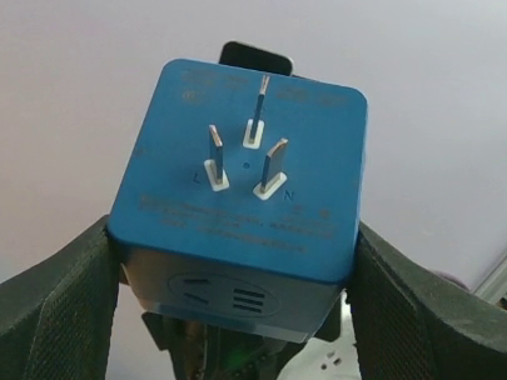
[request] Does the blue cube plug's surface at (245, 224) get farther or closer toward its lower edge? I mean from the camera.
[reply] closer
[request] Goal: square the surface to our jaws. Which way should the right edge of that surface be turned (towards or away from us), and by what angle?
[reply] 0 degrees
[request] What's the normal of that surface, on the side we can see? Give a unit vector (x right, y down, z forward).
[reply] [0.03, -0.41, -0.91]
